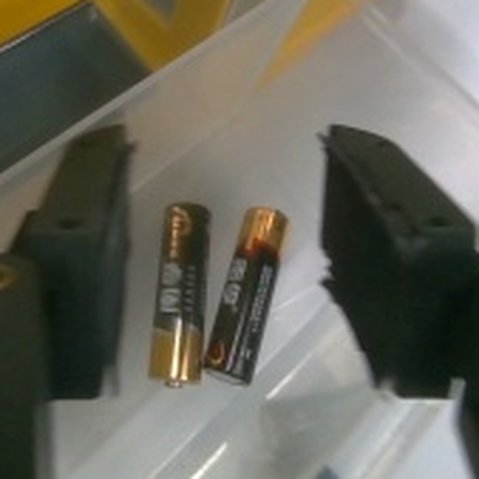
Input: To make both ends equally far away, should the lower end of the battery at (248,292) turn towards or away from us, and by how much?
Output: Turn it 18 deg away from us
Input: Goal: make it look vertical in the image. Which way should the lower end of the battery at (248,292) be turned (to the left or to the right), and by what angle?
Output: Turn it 15 deg right
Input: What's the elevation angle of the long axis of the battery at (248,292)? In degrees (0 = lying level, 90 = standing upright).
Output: 0 deg
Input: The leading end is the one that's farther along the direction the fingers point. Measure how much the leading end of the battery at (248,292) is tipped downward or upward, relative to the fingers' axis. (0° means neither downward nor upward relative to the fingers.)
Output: 42 deg up
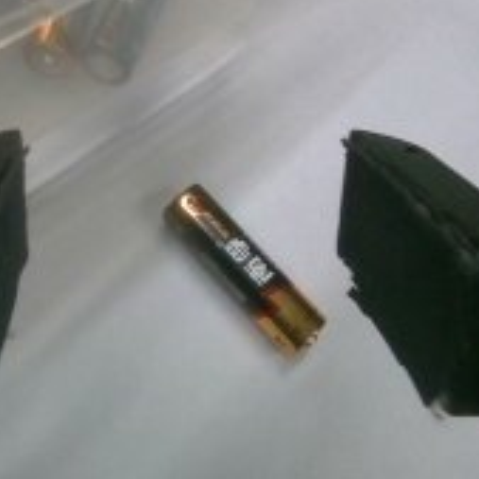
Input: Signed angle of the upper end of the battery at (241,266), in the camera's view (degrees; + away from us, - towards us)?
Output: 2
